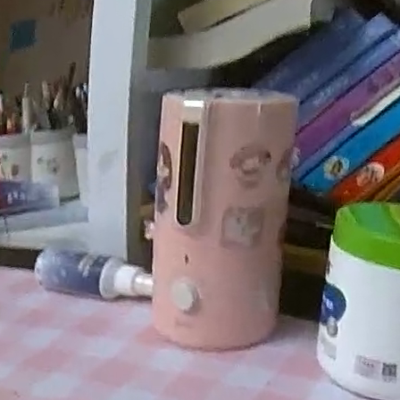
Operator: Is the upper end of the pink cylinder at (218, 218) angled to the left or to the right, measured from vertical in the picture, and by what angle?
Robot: 4° right
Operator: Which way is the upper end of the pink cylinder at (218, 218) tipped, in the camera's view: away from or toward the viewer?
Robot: Toward
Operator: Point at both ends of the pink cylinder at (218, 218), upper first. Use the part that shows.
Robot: (230, 88) and (212, 350)
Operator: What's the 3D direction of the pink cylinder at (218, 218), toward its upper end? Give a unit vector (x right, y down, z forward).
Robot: x=0.03, y=-0.97, z=-0.25
